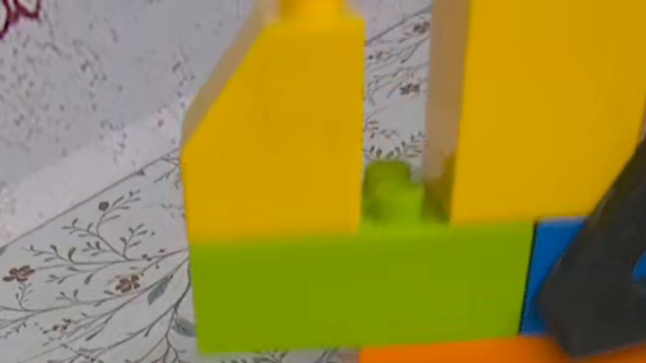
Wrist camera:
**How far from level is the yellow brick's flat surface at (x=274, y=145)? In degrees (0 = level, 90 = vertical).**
71°

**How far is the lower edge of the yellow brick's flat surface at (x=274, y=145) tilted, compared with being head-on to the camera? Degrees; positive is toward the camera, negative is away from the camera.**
-5

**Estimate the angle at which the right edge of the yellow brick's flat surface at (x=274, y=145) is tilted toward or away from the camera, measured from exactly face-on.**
away from the camera by 2°

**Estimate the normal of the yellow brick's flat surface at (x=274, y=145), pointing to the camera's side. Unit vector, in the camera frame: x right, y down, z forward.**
x=0.08, y=0.11, z=-0.99

